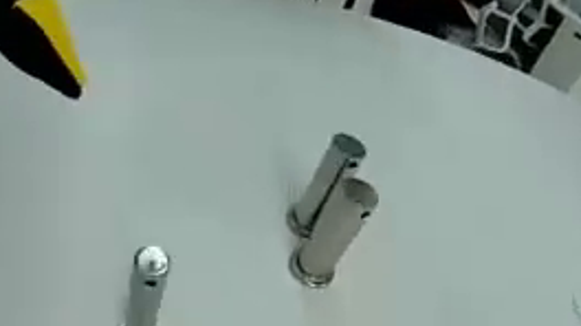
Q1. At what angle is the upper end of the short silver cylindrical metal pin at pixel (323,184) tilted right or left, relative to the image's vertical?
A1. 34 degrees right

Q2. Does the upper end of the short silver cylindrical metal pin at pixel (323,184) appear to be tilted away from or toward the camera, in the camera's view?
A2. Toward

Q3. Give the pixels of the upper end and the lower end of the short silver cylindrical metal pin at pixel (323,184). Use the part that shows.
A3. (354,137) and (291,230)

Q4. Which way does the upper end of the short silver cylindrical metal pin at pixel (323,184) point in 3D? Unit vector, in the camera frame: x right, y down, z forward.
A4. [0.40, -0.68, -0.62]

